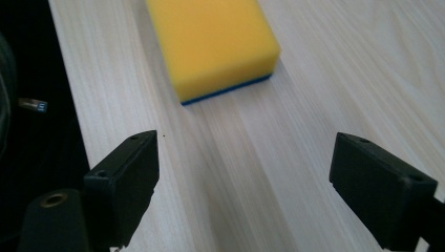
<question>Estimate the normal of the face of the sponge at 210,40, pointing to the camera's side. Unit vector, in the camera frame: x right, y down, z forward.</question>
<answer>[-0.01, -0.24, -0.97]</answer>
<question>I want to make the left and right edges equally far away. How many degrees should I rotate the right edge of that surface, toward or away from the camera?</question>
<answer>turn it away from the camera by 4 degrees</answer>
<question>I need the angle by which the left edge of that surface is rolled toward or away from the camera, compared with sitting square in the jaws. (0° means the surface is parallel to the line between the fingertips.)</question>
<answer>away from the camera by 1 degree</answer>
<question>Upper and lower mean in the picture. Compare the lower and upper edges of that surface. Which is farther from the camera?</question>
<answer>the upper edge</answer>
